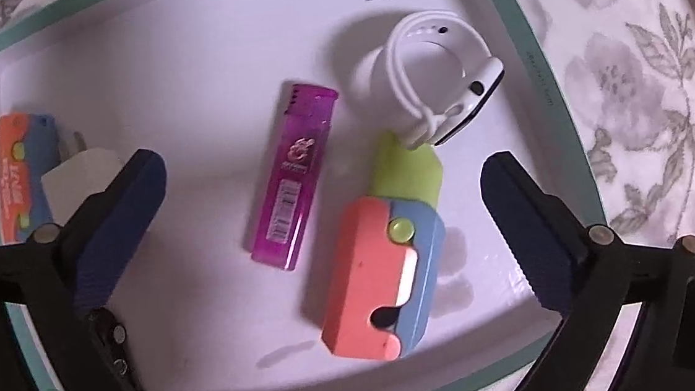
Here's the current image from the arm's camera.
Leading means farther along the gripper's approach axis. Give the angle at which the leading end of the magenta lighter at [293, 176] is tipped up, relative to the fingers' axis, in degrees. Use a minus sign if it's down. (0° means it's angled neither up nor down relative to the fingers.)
56
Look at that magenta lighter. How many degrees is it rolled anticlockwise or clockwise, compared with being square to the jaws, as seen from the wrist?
15° clockwise.
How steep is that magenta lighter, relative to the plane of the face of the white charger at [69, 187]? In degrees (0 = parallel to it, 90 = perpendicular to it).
0°.
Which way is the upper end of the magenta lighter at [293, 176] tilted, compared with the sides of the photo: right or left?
Right.
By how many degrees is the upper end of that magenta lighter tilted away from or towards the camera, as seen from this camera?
2° towards the camera.
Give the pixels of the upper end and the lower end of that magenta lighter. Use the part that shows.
[315, 84] and [272, 268]
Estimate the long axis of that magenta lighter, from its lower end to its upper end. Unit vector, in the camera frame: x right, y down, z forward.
(0.21, -0.98, -0.05)
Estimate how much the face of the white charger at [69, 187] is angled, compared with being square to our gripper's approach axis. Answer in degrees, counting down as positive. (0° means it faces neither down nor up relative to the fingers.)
-35
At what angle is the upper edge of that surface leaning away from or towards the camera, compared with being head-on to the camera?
0°.
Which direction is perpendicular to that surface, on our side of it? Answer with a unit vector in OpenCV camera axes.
(0.03, 0.05, -1.00)
